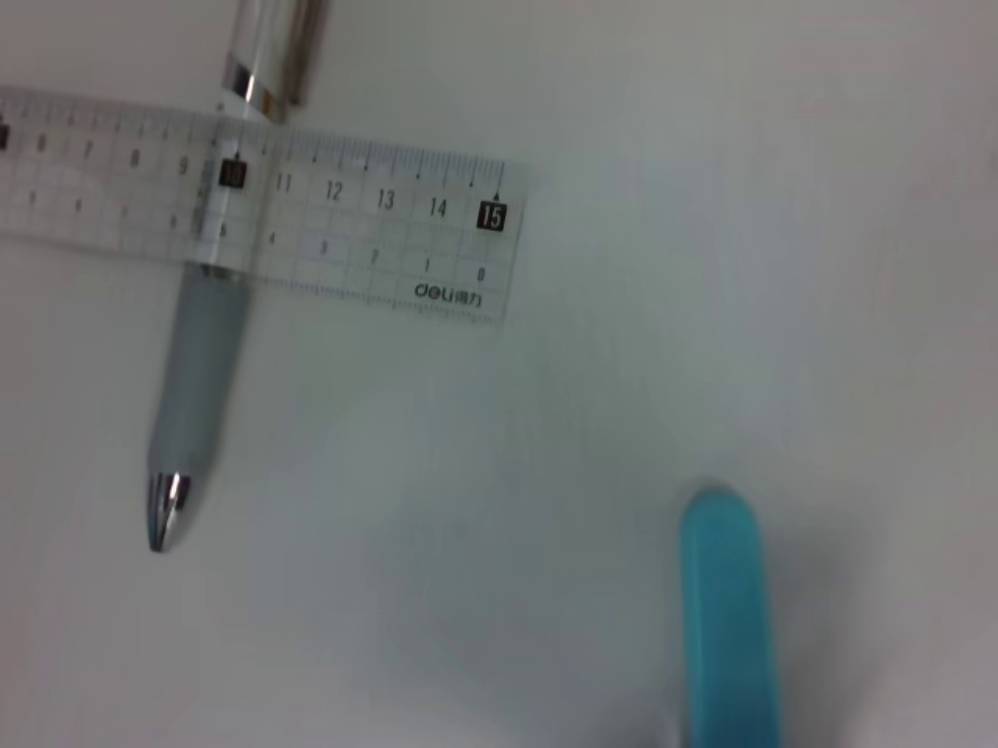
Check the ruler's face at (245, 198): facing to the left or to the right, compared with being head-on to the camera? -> To the left.
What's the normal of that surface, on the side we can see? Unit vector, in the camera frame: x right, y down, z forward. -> (-0.20, -0.04, -0.98)
